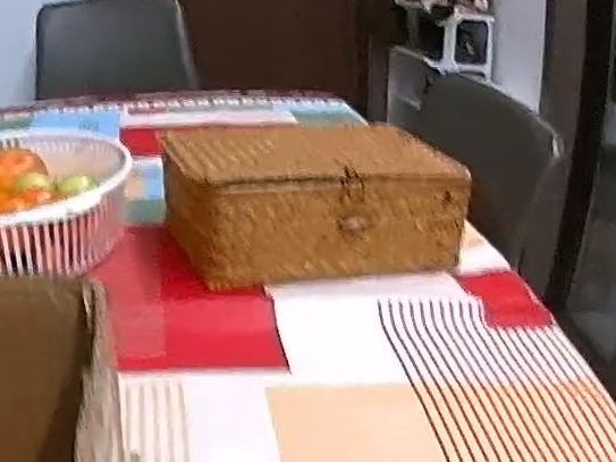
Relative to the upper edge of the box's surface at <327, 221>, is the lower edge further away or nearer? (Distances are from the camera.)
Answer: further away
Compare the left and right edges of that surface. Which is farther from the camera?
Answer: the right edge
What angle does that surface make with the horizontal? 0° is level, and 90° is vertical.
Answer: 87 degrees
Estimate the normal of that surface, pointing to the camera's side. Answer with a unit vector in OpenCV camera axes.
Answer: (0.38, 0.34, -0.86)
